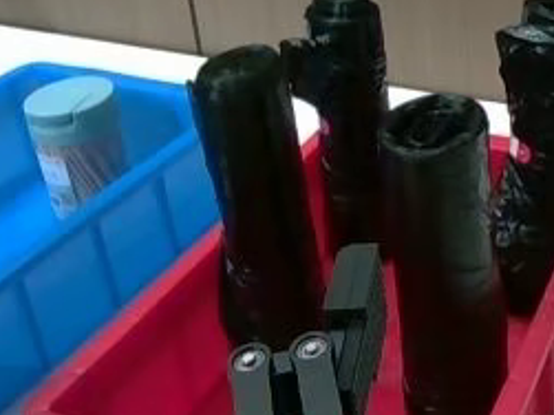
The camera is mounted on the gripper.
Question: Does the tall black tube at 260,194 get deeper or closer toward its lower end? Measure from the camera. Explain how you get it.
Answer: Ends: lower 285,347; upper 238,47
Axis, upper to lower (right, down, forward): x=0.15, y=0.84, z=0.52
Result: Deeper

